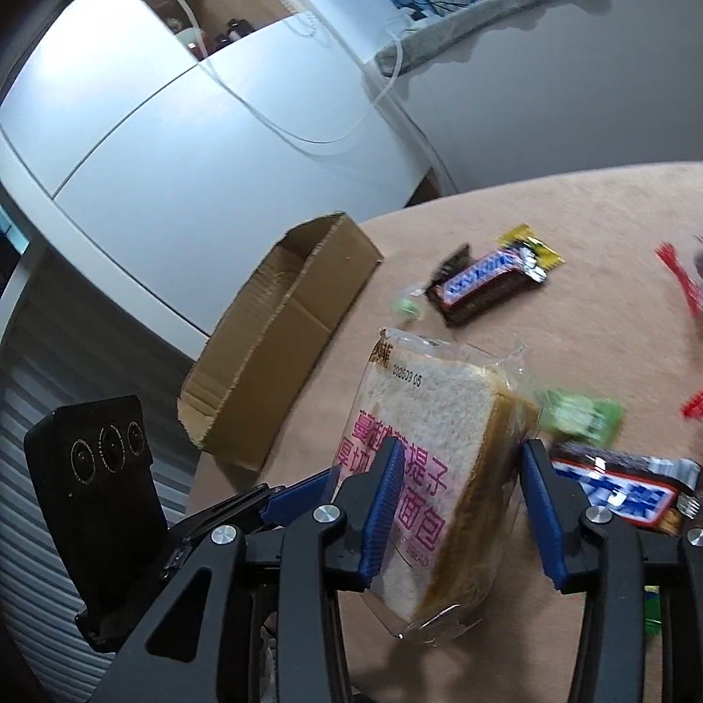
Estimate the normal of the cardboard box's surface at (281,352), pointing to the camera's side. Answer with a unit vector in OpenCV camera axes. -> [0.62, 0.17, -0.77]
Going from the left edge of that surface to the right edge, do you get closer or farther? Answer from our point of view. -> farther
